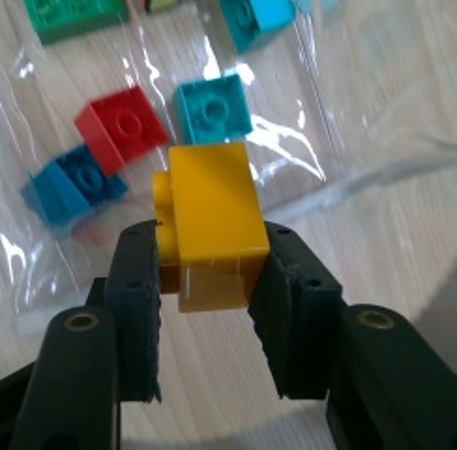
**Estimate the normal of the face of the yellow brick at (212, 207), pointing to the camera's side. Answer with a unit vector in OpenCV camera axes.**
x=0.12, y=-0.48, z=-0.87

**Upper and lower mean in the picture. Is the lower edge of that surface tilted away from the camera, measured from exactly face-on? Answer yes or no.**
No

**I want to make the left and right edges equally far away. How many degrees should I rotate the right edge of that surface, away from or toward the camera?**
Turn it 6 degrees toward the camera

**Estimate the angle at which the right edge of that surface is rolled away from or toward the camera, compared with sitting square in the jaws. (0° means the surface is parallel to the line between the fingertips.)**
0 degrees

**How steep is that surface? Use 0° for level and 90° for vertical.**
33 degrees

